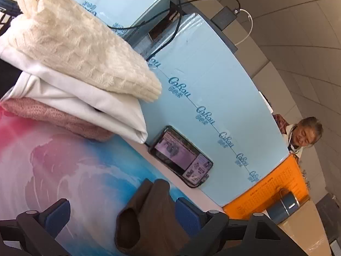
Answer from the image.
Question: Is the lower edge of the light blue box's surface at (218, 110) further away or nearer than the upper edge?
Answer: further away

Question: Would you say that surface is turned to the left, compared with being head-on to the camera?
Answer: no

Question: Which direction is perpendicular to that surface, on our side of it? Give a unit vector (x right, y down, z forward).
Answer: x=0.16, y=0.43, z=-0.89

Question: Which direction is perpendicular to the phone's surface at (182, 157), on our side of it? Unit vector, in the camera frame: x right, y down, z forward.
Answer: x=0.33, y=0.24, z=-0.91

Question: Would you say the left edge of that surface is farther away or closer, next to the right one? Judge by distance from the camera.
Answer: closer

